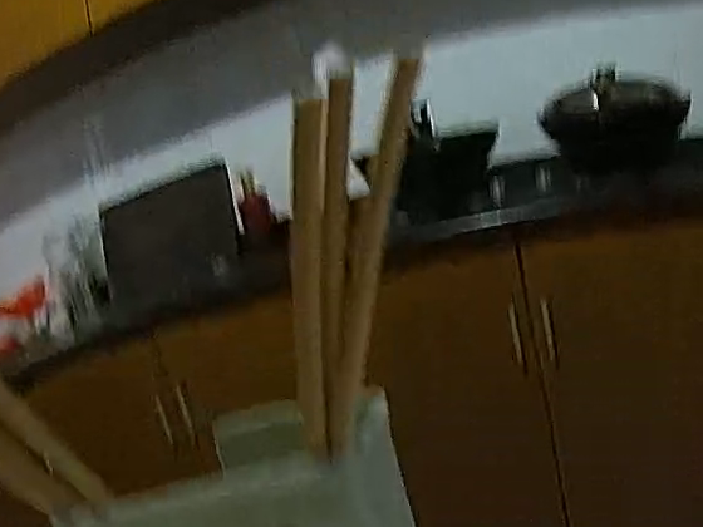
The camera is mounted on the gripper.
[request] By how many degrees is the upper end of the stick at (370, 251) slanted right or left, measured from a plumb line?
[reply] Right by 21°
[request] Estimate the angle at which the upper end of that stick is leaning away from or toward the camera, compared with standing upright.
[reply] Toward by 17°
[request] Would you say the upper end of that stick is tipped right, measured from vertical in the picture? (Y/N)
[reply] Y
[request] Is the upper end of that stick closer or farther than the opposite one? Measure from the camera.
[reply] Closer
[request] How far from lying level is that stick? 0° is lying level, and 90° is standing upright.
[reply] 64°
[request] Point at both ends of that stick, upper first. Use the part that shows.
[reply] (411, 55) and (342, 452)
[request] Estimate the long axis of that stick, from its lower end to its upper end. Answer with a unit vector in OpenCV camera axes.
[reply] (0.12, -0.93, -0.35)
